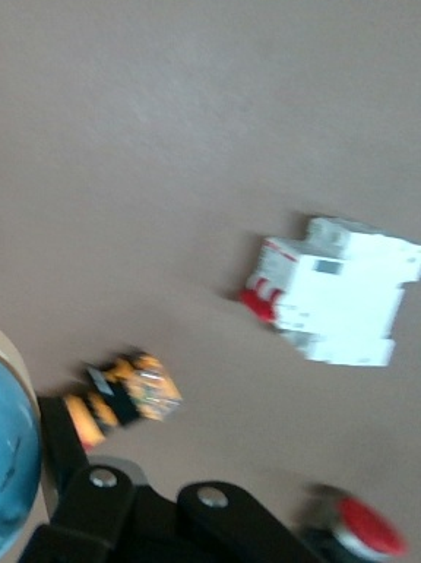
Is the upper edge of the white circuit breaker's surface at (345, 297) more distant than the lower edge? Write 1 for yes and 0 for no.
0
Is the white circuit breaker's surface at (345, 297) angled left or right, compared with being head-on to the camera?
right
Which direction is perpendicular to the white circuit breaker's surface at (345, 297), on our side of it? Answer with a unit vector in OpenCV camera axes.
x=0.35, y=0.35, z=-0.87
